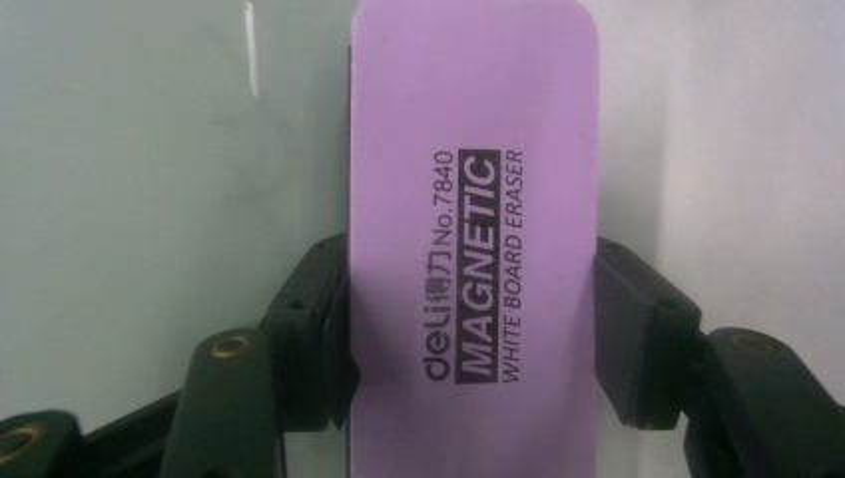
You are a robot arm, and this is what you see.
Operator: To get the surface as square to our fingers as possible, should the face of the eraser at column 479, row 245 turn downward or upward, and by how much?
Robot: Turn it downward by 17°.
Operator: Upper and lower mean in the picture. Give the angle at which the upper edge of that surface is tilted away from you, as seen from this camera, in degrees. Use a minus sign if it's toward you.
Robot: -2
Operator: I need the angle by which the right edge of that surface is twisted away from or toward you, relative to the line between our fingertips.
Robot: Away from me by 4°.
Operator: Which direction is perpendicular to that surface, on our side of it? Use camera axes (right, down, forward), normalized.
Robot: x=0.06, y=0.02, z=-1.00
